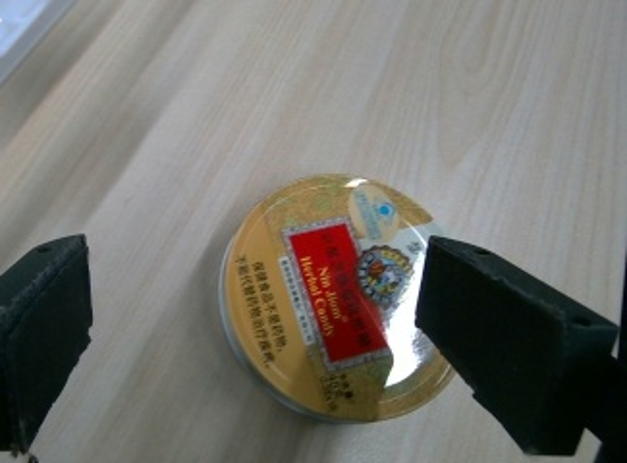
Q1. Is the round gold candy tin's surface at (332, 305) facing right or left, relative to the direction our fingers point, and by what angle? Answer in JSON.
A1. {"direction": "right", "degrees": 4}

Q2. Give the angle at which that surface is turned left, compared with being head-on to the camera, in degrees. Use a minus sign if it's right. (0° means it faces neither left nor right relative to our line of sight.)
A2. -18

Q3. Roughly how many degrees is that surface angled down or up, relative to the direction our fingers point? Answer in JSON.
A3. {"direction": "up", "degrees": 39}

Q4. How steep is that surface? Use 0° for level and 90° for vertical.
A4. 0 deg

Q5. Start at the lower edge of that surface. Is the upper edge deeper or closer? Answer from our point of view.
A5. deeper

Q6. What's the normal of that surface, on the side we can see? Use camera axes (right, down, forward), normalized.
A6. (0.26, -0.36, -0.90)

